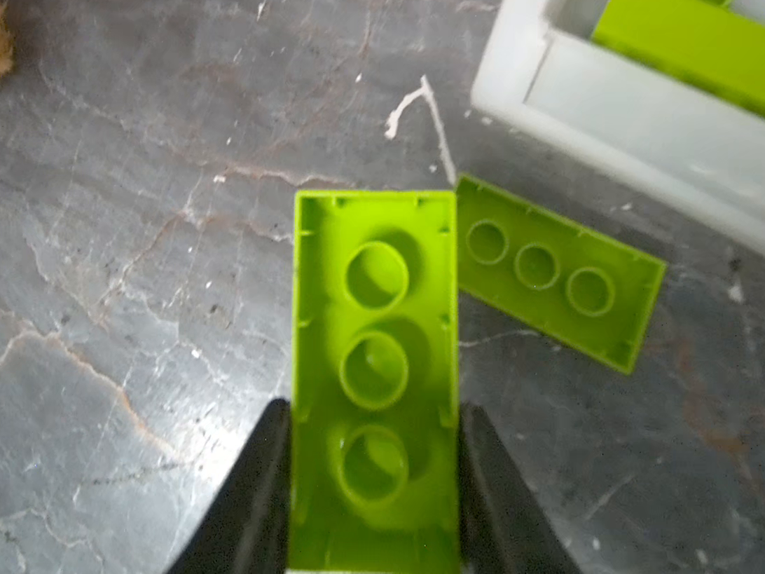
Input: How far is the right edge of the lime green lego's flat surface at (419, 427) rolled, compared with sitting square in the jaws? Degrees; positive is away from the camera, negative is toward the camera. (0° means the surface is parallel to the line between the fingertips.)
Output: -6
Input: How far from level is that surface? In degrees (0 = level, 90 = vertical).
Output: 5°
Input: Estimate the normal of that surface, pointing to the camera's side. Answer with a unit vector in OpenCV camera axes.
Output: [-0.08, 0.01, -1.00]
